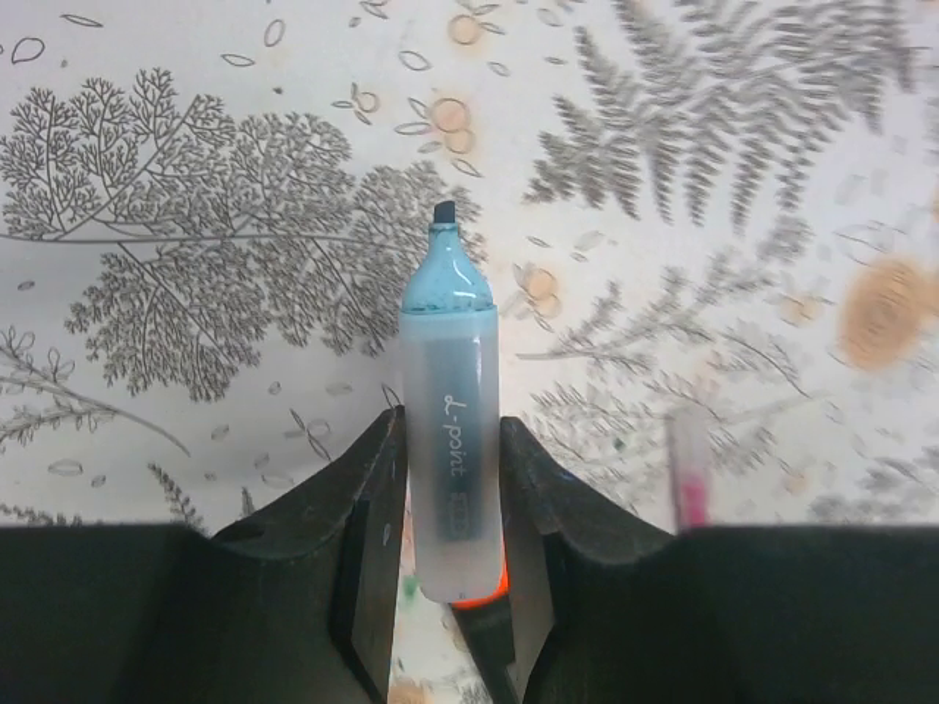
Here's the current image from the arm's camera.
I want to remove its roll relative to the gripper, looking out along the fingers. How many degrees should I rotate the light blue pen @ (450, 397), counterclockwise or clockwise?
Turn it 3 deg clockwise
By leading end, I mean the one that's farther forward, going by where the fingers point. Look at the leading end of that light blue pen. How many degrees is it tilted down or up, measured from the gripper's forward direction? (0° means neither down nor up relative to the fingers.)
56 deg up
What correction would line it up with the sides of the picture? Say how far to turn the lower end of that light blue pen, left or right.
Turn it 3 deg left
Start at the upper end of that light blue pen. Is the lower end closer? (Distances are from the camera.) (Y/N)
N
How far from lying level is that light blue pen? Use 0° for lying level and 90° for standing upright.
2 deg
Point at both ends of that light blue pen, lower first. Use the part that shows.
(460, 601) and (440, 201)
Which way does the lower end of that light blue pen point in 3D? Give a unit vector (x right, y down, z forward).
x=0.04, y=0.96, z=0.28
